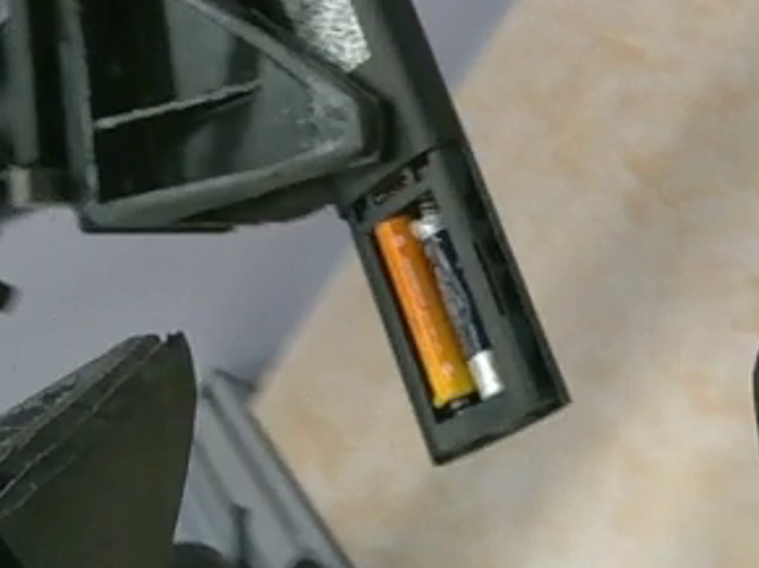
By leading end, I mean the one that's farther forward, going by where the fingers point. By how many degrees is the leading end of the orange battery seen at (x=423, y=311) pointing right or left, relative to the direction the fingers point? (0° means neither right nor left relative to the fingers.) 23° left
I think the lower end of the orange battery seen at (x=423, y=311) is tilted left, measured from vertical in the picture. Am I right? No
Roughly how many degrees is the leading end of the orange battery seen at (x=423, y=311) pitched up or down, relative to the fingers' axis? 21° up
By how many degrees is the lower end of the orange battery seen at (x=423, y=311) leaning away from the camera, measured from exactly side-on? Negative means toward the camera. -14
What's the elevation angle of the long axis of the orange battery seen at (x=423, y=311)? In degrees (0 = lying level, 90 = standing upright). 27°
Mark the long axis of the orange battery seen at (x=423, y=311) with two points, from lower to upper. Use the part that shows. (x=459, y=404) and (x=388, y=219)
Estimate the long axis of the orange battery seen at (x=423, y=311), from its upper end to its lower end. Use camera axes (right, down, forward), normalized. (0.34, 0.90, -0.27)
